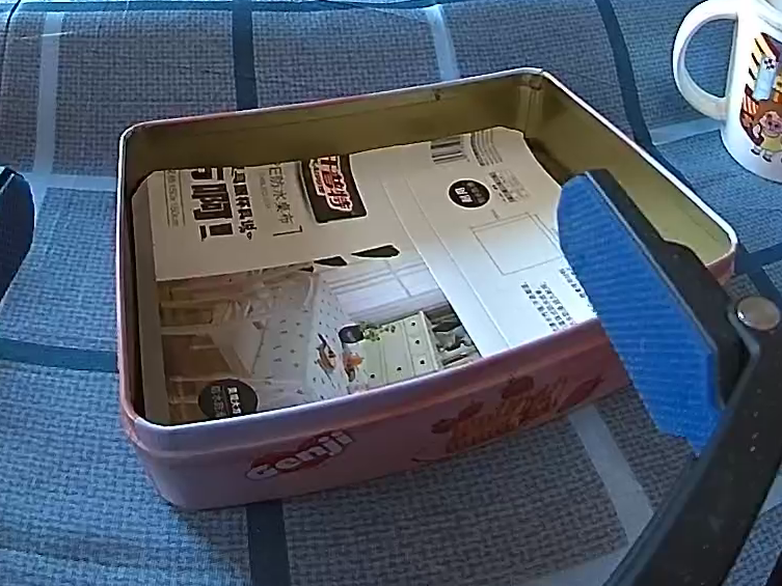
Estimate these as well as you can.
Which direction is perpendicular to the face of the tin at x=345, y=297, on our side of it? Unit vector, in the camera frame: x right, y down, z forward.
(0.07, -0.66, -0.74)
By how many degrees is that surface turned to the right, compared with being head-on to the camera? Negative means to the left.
2
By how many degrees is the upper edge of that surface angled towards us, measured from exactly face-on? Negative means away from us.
-41
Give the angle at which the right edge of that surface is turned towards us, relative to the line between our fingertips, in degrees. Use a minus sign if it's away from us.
1
